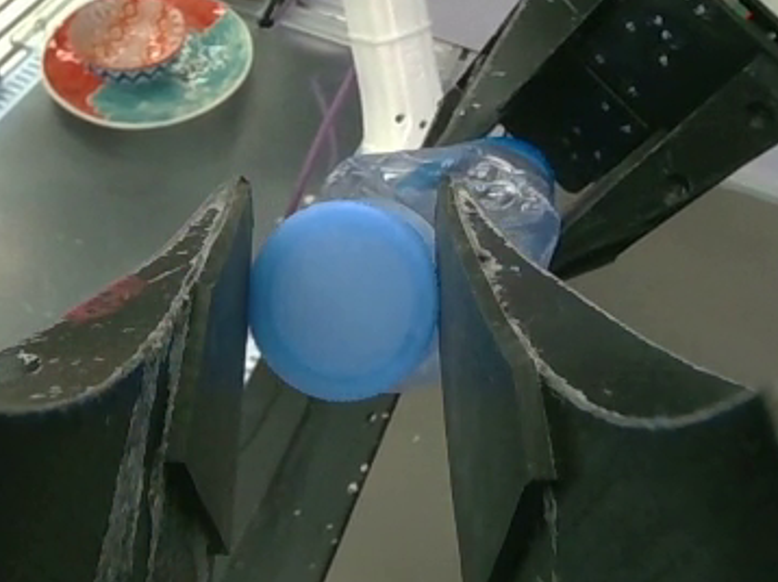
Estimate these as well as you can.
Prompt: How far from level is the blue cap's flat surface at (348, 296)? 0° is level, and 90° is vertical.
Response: 39 deg

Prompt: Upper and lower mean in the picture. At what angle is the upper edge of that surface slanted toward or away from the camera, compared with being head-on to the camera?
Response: 8 deg toward

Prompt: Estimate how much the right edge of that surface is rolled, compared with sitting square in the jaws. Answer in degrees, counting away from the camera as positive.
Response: 0

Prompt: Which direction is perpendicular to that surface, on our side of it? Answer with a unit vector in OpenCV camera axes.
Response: [0.03, 0.13, -0.99]

